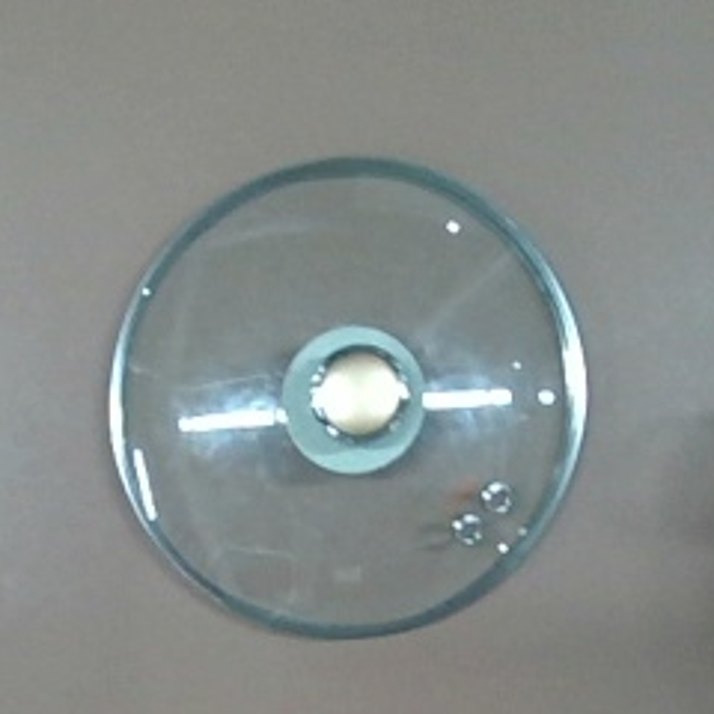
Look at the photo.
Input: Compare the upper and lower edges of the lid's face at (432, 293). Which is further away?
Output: upper
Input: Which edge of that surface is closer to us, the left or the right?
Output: left
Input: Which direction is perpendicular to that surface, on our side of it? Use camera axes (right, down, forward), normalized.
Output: [0.10, -0.14, -0.98]
